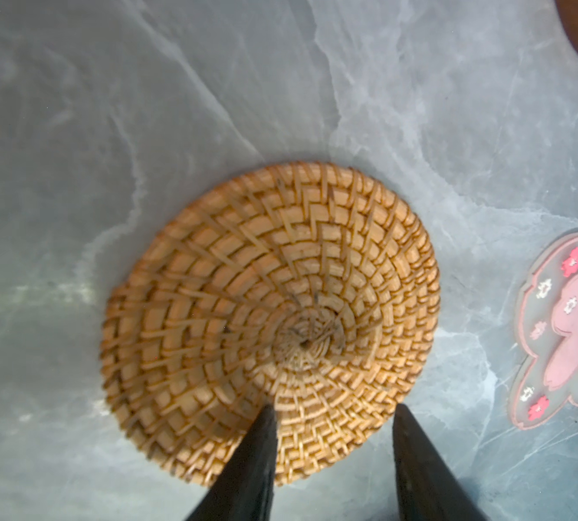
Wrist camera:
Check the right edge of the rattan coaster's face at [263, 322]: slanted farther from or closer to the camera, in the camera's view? Farther from the camera.
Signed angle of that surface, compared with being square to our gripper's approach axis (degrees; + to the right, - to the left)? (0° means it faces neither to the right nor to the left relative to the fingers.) 23
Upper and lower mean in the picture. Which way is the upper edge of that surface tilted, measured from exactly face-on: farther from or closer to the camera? Closer to the camera.
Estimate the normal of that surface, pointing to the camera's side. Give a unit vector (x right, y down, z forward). (0.24, 0.29, -0.92)
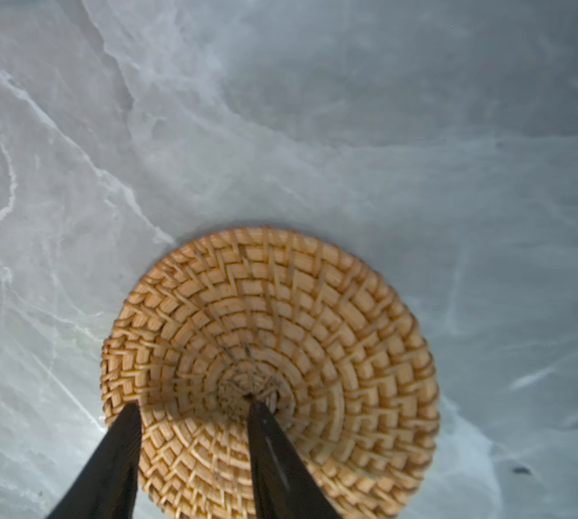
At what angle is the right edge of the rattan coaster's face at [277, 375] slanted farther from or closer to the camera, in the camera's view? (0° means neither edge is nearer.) Farther from the camera by 2°.
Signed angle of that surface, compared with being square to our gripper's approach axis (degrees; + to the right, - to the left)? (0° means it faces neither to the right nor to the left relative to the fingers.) -13
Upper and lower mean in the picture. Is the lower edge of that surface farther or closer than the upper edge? Farther.
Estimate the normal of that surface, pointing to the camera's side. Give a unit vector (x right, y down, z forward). (0.09, 0.11, -0.99)
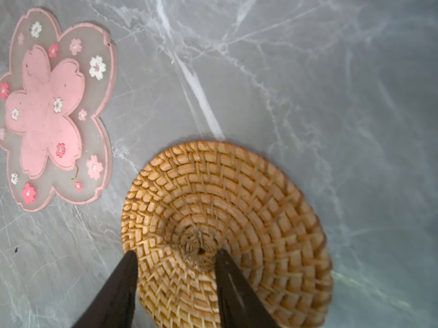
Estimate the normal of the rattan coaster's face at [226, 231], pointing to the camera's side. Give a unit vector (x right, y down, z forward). (-0.20, 0.05, -0.98)
